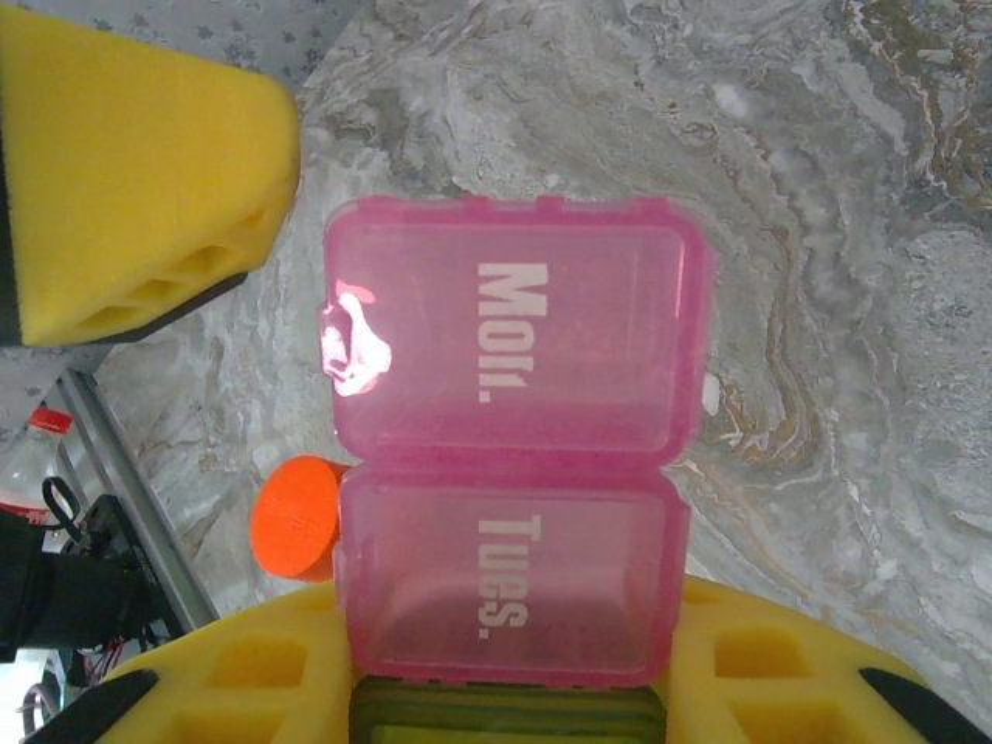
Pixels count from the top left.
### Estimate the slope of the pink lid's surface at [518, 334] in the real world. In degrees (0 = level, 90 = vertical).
51 degrees.

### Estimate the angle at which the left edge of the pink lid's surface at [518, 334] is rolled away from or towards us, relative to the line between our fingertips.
1 degree away from us.

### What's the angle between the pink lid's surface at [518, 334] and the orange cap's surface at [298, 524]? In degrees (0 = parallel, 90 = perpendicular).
48 degrees.

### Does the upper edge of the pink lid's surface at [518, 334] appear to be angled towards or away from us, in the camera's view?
Towards us.

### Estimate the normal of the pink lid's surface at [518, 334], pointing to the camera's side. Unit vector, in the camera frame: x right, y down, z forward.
[-0.02, 0.34, -0.94]

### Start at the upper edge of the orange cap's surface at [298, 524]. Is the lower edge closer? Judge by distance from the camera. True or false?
True.

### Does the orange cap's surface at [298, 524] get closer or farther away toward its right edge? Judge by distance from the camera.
Closer.

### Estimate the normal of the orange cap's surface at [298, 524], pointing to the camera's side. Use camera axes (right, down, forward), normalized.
[-0.47, -0.32, -0.82]

